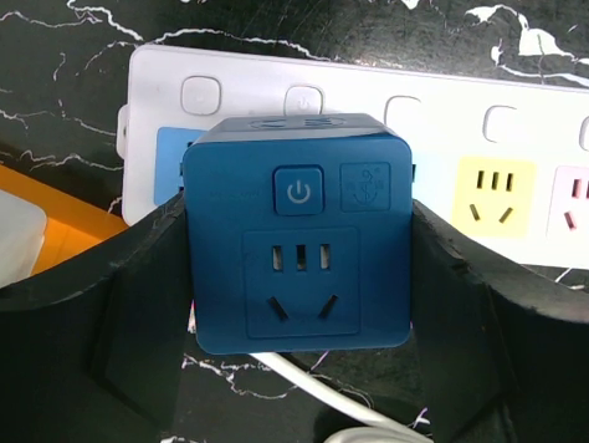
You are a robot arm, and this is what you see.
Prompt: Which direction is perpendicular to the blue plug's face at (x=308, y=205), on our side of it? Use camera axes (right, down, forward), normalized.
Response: [0.00, 0.28, -0.96]

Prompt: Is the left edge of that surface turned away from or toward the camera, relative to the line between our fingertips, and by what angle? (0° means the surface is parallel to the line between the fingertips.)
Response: toward by 2 degrees

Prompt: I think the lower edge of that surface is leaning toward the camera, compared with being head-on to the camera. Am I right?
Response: nope

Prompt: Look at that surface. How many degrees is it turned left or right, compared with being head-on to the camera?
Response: right by 2 degrees

